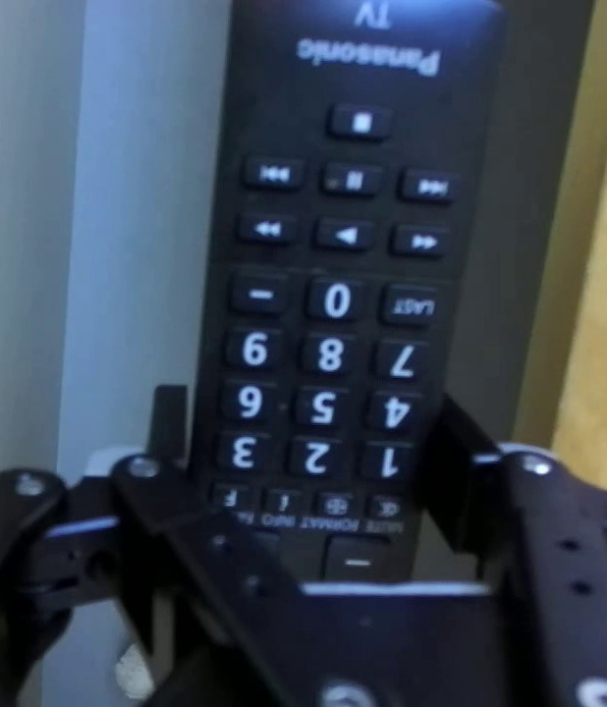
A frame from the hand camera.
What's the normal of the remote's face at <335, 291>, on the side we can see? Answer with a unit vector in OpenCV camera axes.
(0.21, 0.18, -0.96)
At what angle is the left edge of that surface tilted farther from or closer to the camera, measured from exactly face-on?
closer to the camera by 14 deg
